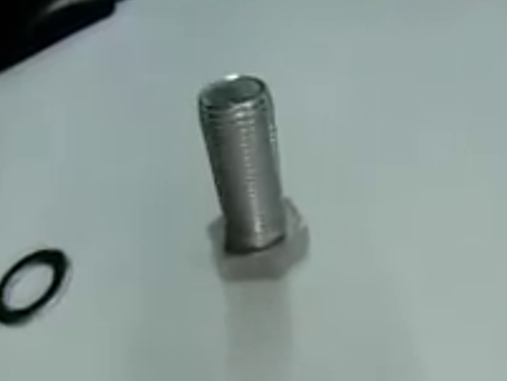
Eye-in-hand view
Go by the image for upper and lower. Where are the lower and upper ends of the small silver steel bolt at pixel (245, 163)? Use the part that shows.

(258, 252) and (233, 76)

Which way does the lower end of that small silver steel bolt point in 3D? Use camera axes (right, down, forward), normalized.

(0.12, 0.77, 0.63)

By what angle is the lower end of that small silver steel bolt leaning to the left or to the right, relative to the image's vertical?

8° right

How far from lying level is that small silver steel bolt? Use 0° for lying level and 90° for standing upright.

88°

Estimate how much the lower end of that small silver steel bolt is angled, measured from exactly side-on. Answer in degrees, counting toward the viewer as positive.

-37

